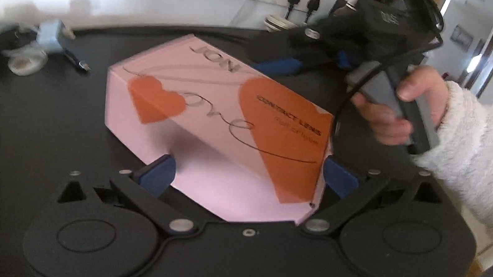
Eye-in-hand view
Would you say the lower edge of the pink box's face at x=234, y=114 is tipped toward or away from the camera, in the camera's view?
toward the camera
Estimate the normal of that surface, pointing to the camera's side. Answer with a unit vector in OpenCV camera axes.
[0.33, -0.63, -0.70]
